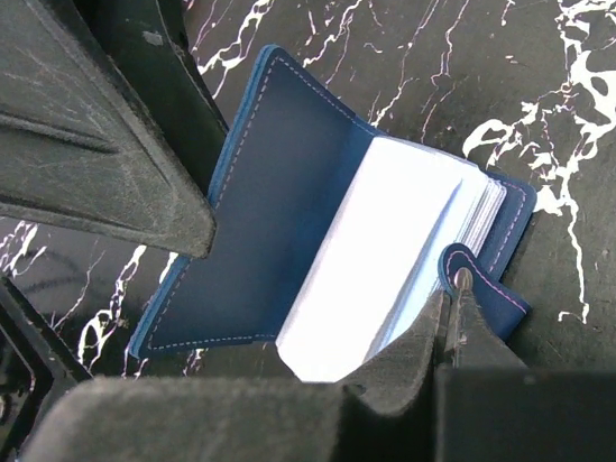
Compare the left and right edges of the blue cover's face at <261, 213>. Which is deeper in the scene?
right
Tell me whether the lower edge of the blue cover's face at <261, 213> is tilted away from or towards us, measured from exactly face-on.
away
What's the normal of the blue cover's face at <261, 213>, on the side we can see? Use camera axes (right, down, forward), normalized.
x=0.64, y=0.39, z=-0.66
